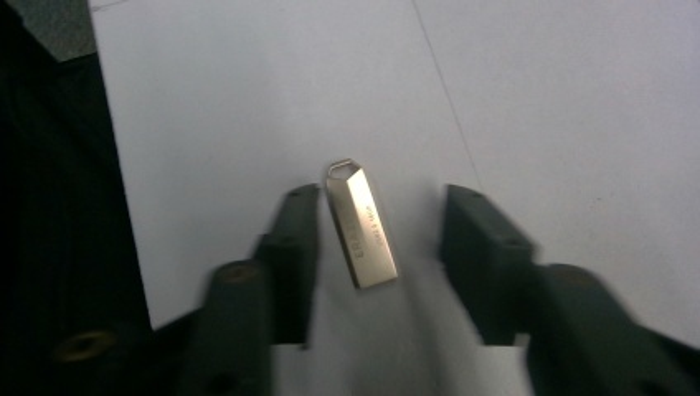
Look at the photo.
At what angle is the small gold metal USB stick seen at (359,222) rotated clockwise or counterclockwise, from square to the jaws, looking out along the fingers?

counterclockwise by 20 degrees

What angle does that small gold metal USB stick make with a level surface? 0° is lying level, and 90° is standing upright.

3 degrees

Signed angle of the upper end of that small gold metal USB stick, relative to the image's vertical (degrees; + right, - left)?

-18

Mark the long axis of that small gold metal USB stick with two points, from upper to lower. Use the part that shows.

(339,161) and (379,283)

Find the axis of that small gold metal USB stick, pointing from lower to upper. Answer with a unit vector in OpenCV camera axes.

(-0.31, -0.95, 0.09)

